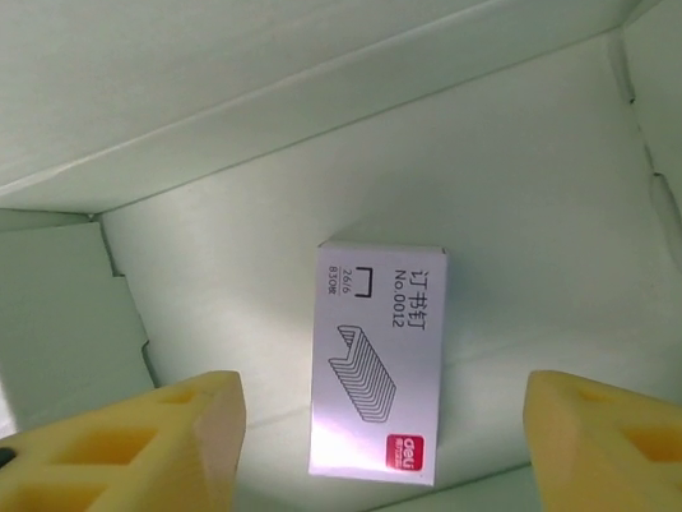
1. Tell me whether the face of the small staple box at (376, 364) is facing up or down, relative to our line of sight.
Down.
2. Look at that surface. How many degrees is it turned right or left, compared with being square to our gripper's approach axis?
5 deg left.
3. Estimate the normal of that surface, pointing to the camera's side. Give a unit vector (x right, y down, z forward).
[-0.16, 0.12, -0.98]
